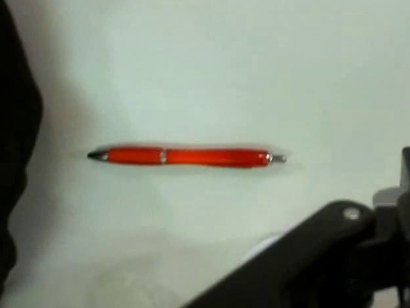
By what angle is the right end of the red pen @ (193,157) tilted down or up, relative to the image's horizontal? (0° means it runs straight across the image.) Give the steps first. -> Ends: right (285,159); left (87,153)
Result: 2 deg down
